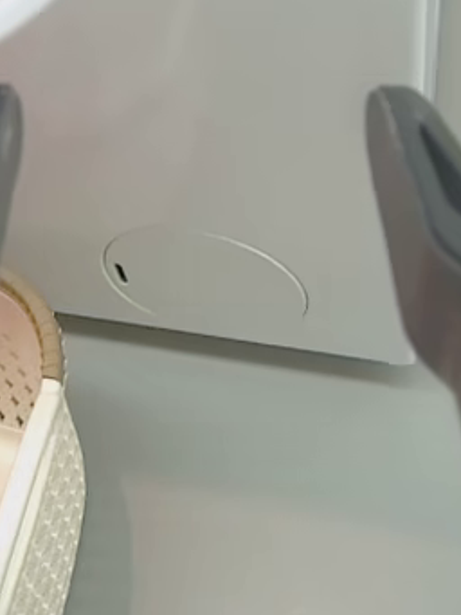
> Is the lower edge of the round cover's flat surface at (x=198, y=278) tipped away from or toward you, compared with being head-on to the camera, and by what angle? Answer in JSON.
{"direction": "away", "degrees": 59}
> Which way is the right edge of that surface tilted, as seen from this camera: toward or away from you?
Toward.
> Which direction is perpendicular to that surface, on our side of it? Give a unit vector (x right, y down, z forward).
x=-0.18, y=0.85, z=-0.49
